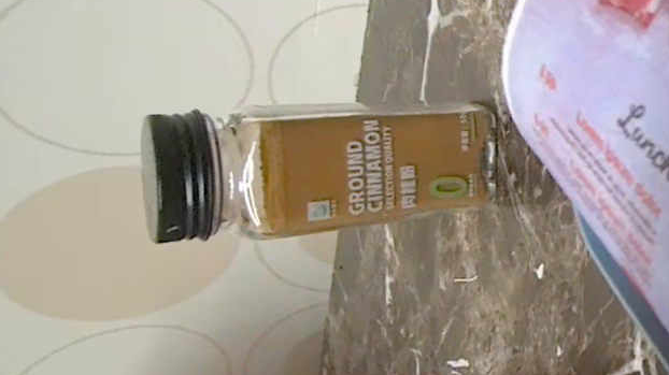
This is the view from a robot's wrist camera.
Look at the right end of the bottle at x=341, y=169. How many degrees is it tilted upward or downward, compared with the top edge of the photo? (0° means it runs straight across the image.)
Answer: 5 degrees upward
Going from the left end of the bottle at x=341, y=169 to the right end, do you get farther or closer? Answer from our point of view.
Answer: Farther
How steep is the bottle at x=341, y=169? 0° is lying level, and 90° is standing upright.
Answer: 87 degrees
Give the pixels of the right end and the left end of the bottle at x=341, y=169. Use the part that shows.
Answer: x=498, y=156 and x=143, y=186
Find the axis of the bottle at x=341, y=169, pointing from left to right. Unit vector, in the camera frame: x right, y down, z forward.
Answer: (0.98, -0.08, 0.17)
